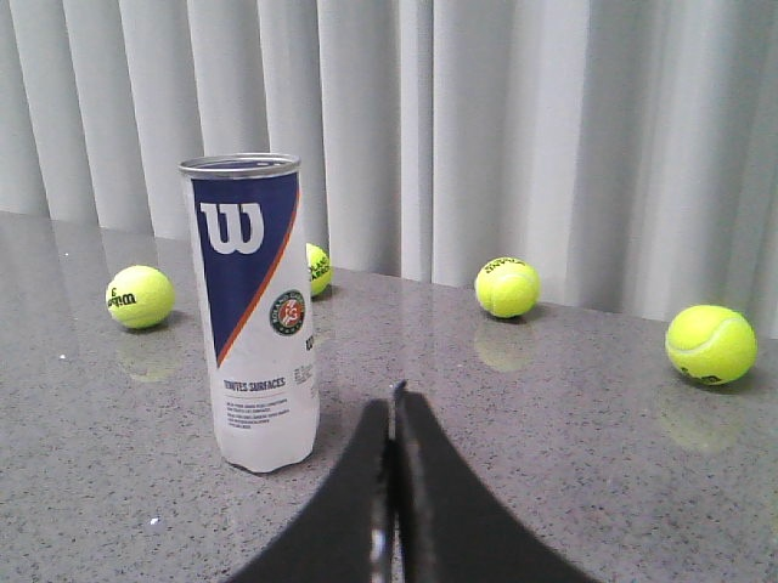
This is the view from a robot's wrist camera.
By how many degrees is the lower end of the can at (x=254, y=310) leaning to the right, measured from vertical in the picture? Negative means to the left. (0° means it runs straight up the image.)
8
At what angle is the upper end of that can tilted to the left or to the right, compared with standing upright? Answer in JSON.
{"direction": "left", "degrees": 2}
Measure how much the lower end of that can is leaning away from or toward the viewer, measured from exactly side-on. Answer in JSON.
{"direction": "away", "degrees": 27}
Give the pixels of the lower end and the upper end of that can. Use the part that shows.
(x=276, y=469) and (x=232, y=154)
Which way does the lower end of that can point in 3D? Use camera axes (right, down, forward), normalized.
(0.04, 0.91, 0.42)
